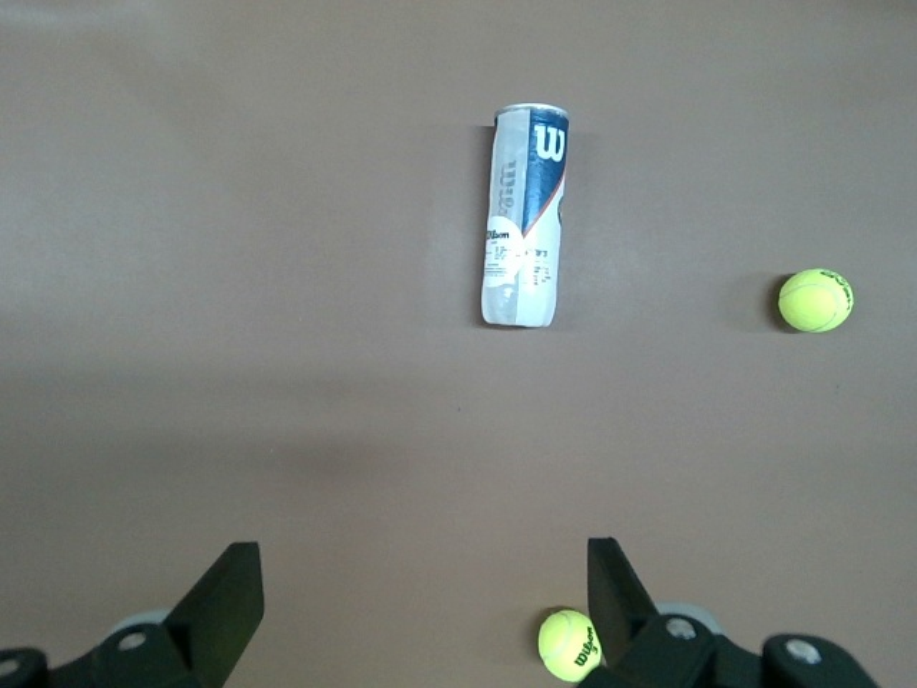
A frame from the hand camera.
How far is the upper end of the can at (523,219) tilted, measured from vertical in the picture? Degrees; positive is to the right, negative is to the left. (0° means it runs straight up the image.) 4
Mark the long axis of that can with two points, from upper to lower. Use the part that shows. (531,103) and (516,326)
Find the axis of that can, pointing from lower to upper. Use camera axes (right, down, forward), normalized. (0.06, -1.00, -0.08)
